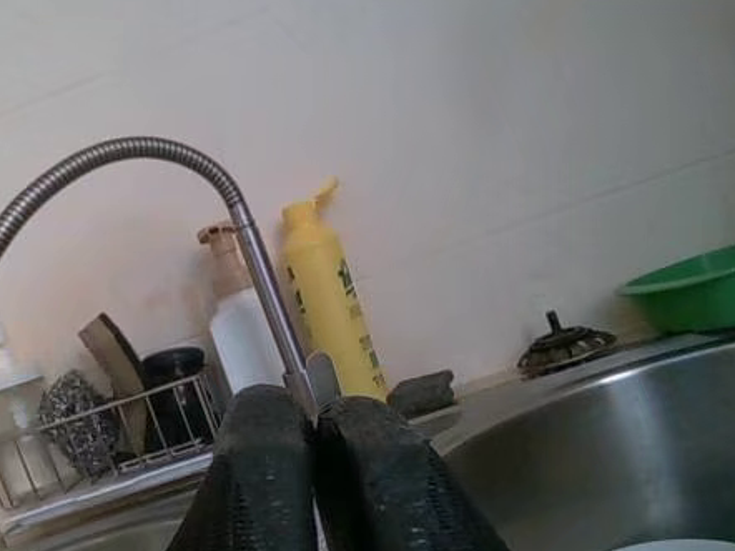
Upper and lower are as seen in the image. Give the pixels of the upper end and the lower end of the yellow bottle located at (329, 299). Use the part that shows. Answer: (290, 195) and (368, 403)
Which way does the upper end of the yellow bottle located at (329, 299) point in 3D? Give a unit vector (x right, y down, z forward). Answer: [-0.35, -0.93, 0.09]
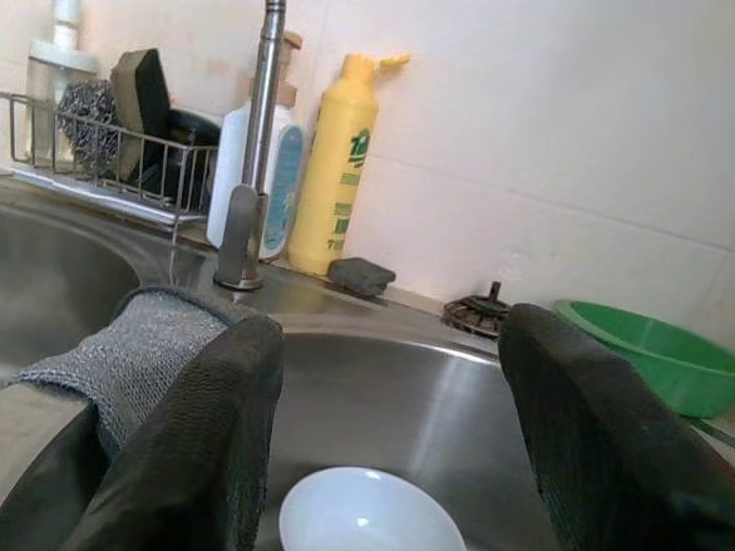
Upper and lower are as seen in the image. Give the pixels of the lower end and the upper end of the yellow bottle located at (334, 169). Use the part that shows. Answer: (309, 273) and (361, 55)
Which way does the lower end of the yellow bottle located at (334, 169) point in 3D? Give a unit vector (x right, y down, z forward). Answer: [-0.26, 0.95, 0.19]
